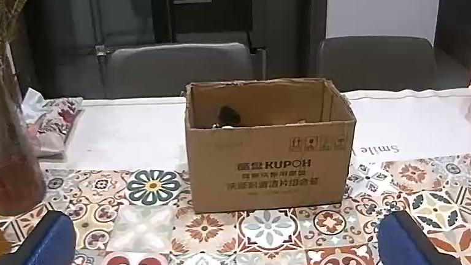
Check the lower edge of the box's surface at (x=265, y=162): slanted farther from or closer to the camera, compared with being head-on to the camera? farther
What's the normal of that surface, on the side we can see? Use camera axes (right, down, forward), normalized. (0.05, 0.52, -0.85)
